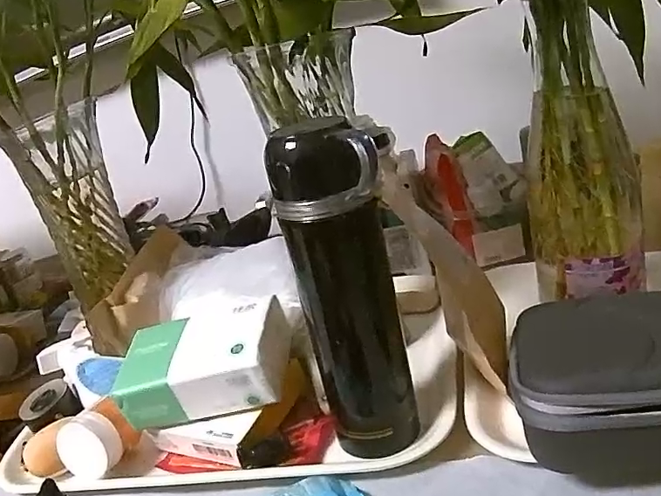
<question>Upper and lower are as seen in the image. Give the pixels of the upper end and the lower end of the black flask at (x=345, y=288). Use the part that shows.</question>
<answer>(x=308, y=121) and (x=380, y=457)</answer>
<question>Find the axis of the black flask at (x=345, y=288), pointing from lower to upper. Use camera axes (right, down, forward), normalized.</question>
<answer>x=-0.20, y=-0.91, z=-0.36</answer>
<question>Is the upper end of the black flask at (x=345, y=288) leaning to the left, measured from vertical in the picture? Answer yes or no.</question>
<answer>yes</answer>
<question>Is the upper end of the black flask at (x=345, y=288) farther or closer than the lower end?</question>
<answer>closer</answer>
